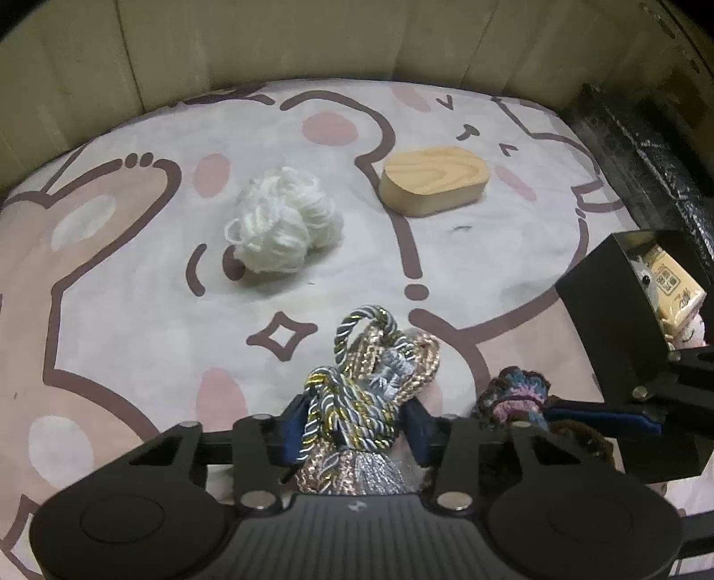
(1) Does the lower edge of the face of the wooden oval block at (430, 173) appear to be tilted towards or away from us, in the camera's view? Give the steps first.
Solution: Normal (right, down, forward): [0.15, -0.45, -0.88]
Result: towards
